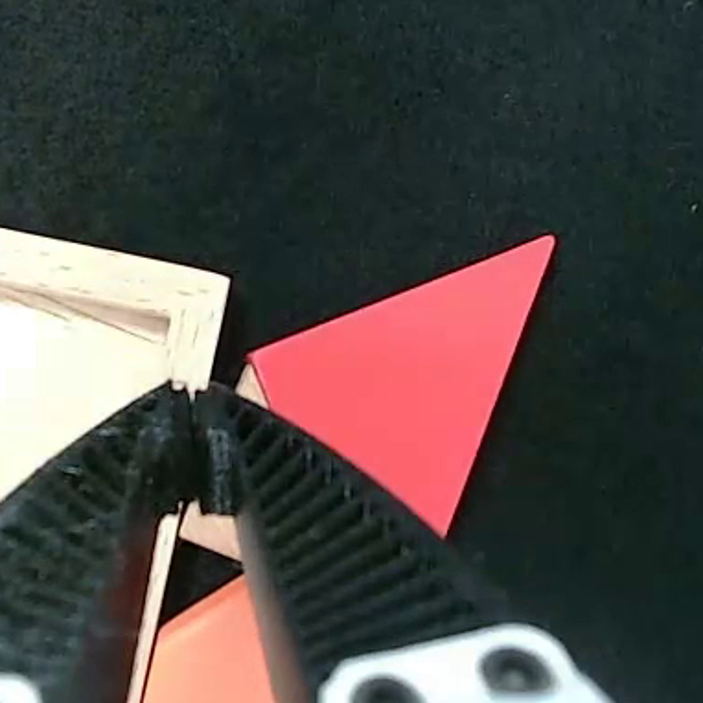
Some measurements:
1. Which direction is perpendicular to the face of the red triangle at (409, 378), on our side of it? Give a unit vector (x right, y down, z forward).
x=0.19, y=-0.08, z=-0.98
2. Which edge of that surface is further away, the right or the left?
Right.
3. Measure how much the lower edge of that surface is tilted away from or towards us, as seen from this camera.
Towards by 3 deg.
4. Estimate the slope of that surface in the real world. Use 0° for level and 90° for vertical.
2 deg.
